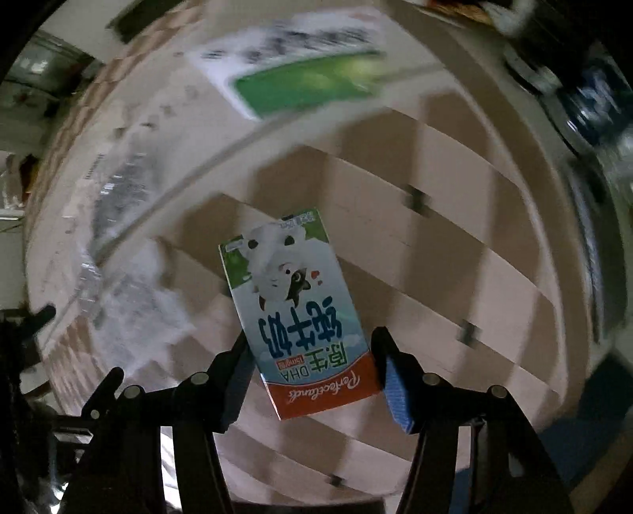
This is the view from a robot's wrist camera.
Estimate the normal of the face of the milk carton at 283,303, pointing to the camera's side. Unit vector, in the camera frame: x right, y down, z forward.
x=-0.08, y=-0.28, z=-0.96
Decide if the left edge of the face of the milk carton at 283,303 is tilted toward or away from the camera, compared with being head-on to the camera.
away
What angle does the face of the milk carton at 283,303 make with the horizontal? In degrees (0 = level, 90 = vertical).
16 degrees
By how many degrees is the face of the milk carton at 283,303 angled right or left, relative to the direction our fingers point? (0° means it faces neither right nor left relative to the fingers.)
6 degrees left
